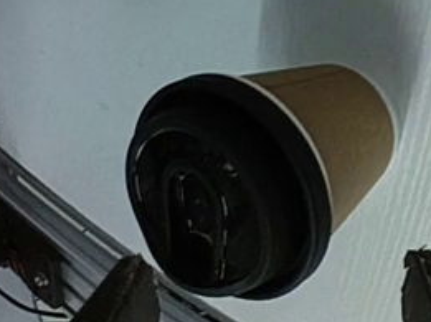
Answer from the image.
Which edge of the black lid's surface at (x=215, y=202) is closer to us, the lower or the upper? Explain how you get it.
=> Normal (right, down, forward): x=-0.63, y=0.30, z=-0.72
Result: the upper edge
